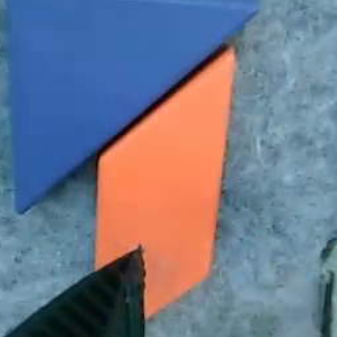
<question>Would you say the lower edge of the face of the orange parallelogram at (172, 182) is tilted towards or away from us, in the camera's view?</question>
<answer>Away.</answer>
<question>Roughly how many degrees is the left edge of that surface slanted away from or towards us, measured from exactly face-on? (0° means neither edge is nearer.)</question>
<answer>Away by 3°.</answer>
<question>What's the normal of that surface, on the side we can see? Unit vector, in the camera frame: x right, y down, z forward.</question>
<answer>(-0.05, 0.37, -0.93)</answer>
